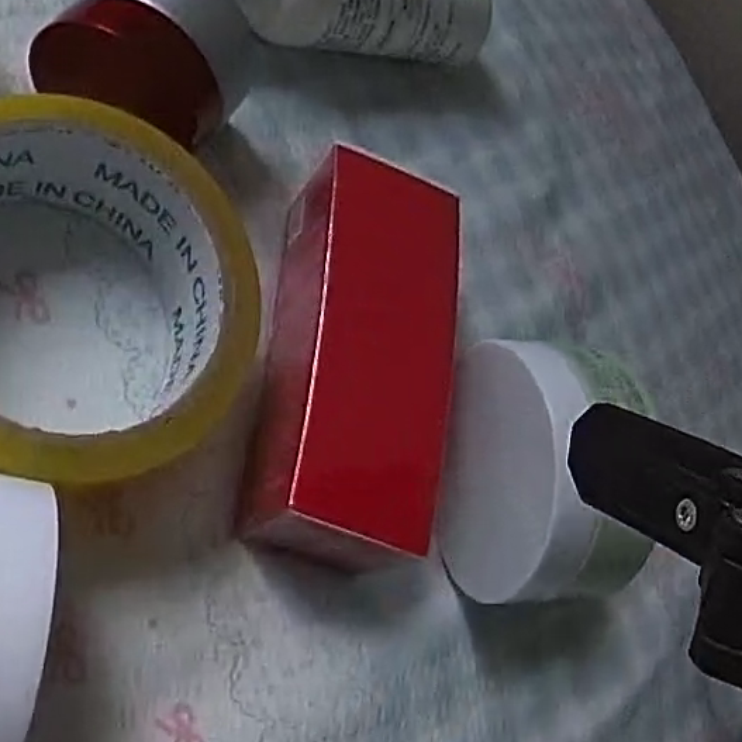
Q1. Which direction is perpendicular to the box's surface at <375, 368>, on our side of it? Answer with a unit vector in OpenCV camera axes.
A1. [0.50, -0.28, -0.82]

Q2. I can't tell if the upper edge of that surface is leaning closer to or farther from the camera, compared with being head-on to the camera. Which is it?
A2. farther

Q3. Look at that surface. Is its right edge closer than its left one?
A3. no

